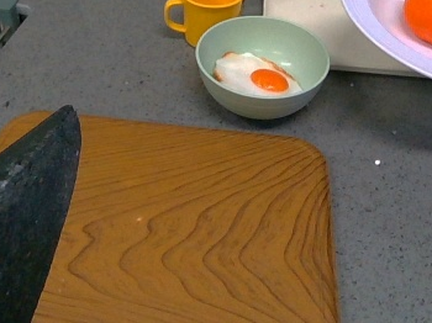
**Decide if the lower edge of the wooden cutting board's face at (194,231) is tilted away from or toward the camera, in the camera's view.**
Toward the camera

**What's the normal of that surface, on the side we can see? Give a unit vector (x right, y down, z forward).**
x=0.03, y=-0.66, z=-0.75

